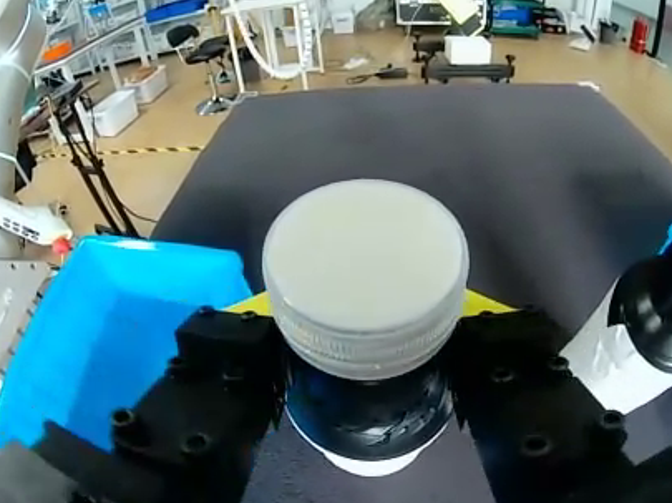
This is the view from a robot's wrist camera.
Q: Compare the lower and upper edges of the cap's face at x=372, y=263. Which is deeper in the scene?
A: Upper.
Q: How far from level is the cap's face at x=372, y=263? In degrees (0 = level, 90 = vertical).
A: 10 degrees.
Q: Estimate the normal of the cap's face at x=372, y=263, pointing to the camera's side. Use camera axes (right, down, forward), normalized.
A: (-0.10, -0.51, -0.86)
